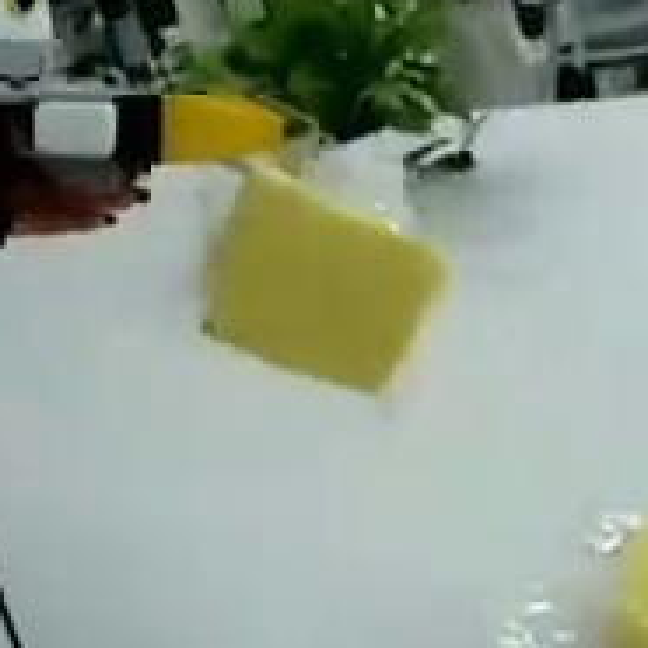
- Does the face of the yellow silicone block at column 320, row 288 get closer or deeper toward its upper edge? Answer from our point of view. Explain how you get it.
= Normal (right, down, forward): x=-0.06, y=0.21, z=-0.98
Result: Closer
